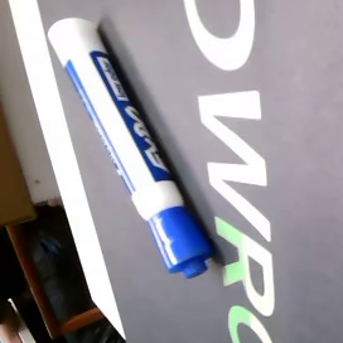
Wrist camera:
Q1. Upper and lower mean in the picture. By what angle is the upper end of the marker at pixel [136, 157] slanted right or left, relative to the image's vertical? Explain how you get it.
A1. Ends: upper [64, 19]; lower [199, 273]
Result: 28 degrees left.

